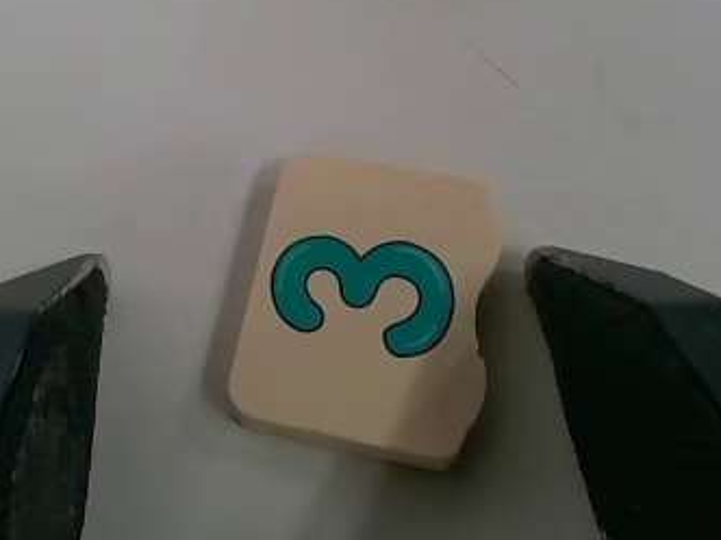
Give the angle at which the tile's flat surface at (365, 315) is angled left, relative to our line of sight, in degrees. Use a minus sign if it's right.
-7
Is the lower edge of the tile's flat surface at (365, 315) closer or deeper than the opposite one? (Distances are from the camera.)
closer
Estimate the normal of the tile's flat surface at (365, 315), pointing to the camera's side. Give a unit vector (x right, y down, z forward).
(0.11, -0.41, -0.90)
